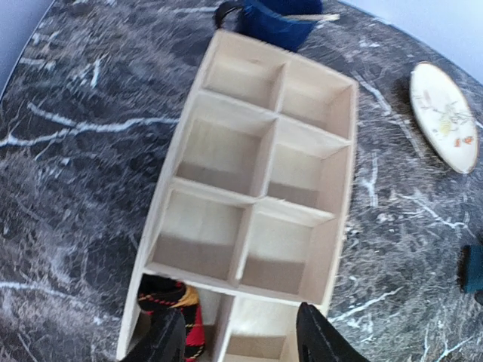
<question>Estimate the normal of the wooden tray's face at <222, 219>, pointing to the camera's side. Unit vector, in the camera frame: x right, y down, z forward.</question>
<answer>[0.20, -0.20, -0.96]</answer>
